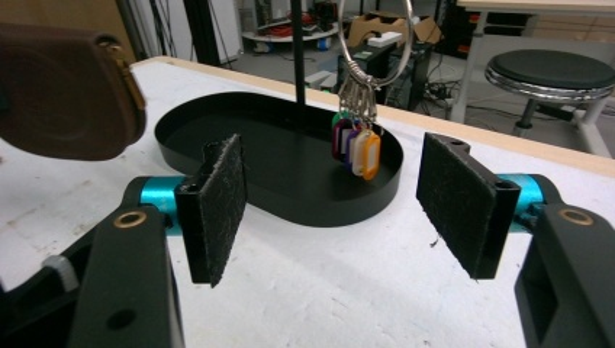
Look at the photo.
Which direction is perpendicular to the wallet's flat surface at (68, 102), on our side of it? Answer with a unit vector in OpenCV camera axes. [-0.09, 0.59, -0.80]
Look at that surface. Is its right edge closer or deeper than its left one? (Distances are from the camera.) Closer.
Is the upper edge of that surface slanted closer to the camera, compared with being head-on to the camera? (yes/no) Yes.
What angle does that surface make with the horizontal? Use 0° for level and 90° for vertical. 89°.
